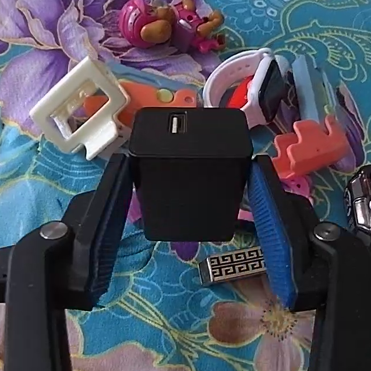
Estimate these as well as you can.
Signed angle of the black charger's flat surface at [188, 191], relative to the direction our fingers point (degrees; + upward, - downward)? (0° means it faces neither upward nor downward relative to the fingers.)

-14

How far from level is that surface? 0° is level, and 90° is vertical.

71 degrees

